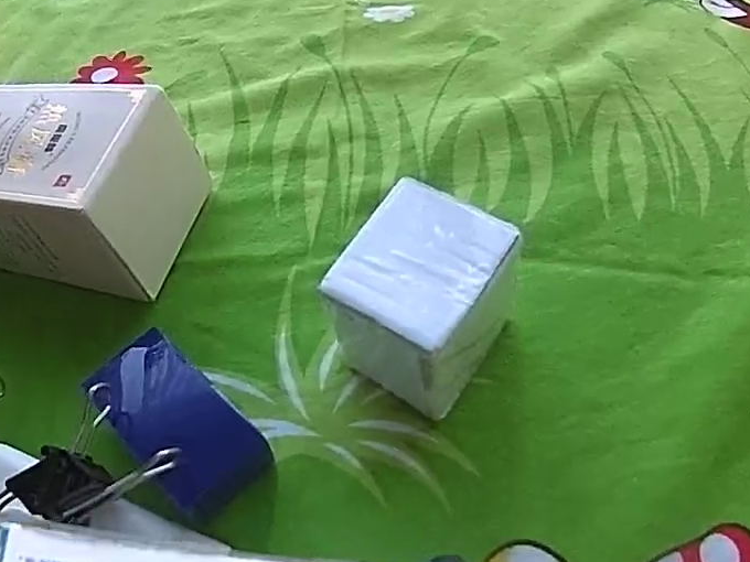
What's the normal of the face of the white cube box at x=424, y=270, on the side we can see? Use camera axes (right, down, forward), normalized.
(-0.10, -0.52, -0.85)
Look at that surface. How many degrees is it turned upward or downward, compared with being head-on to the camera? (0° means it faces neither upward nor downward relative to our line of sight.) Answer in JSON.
{"direction": "up", "degrees": 32}
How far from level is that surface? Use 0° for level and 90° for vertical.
1 degree
